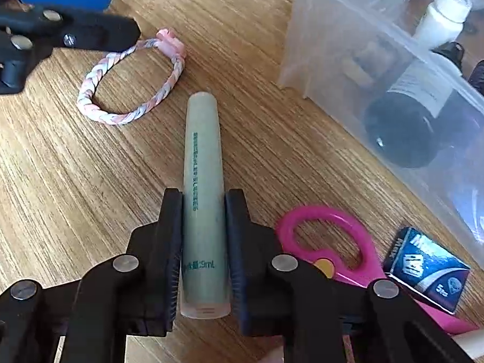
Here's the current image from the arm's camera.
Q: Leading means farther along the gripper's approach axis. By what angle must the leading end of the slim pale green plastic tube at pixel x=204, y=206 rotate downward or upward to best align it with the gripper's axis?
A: Turn it downward by 27 degrees
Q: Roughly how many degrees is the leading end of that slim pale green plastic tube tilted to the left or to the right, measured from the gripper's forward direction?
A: To the right by 1 degree
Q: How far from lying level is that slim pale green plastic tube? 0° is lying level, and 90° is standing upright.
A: 16 degrees
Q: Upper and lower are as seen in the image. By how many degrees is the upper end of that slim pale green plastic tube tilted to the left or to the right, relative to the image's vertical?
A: 0 degrees
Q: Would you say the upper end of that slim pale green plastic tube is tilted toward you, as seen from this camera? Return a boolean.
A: False
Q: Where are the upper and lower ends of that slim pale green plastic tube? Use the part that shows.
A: x=204, y=91 and x=204, y=319
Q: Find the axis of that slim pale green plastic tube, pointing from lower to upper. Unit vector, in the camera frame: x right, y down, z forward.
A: x=-0.08, y=-0.79, z=0.61
